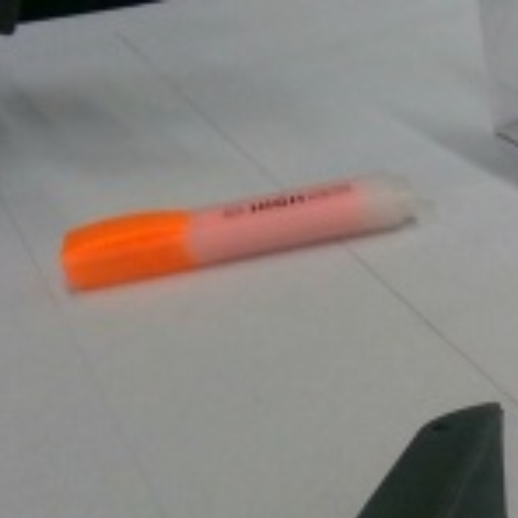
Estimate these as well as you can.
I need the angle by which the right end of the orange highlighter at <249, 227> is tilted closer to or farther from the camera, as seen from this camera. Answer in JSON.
{"direction": "closer", "degrees": 6}
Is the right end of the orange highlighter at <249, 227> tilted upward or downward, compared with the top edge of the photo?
Up
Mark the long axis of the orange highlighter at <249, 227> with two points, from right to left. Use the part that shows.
<411, 196> and <61, 263>
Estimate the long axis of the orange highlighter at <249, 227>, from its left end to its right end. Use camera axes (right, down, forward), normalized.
[0.96, -0.25, -0.11]
